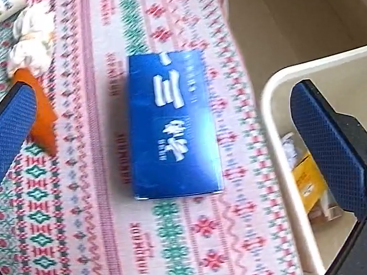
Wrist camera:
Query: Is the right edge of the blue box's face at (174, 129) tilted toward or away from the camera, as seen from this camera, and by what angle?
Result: 7 degrees away
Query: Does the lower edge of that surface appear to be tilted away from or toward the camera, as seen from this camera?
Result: Toward
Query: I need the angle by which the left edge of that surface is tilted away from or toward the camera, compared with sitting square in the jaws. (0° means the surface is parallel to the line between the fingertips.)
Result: 5 degrees toward
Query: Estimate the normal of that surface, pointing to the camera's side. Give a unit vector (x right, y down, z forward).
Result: [0.14, -0.24, -0.96]
